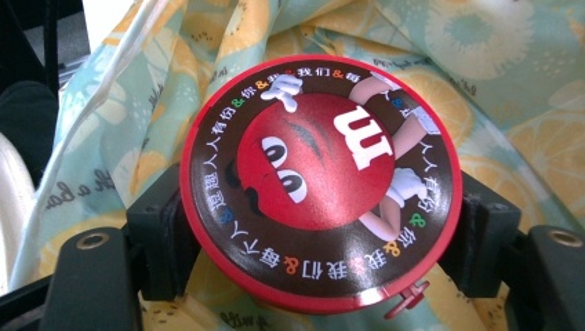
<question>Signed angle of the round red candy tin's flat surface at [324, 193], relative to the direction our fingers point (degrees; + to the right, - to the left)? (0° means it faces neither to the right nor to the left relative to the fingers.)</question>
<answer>1</answer>
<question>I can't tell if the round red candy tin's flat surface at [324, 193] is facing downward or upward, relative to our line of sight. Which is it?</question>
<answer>Up.</answer>
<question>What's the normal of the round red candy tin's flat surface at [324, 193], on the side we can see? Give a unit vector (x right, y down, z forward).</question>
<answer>[0.03, -0.42, -0.91]</answer>
